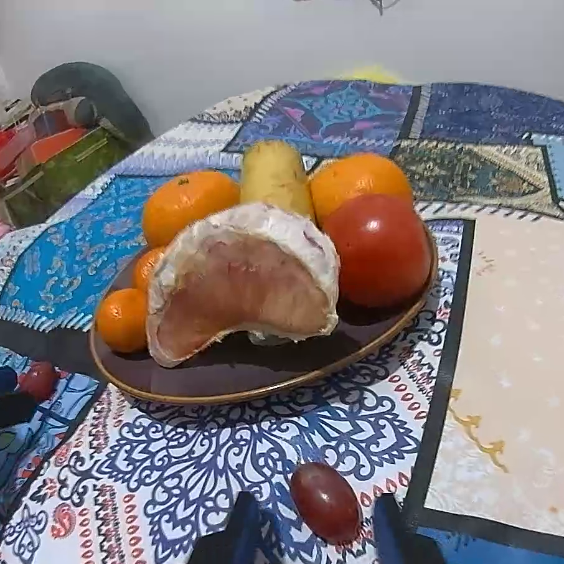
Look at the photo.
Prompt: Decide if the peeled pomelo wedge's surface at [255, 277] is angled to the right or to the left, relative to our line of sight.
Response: to the left

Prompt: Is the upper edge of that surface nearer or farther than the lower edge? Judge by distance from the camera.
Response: nearer

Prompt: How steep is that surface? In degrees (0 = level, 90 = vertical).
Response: 68 degrees

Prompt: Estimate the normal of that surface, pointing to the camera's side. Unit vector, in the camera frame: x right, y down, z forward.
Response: x=-0.58, y=0.29, z=-0.76

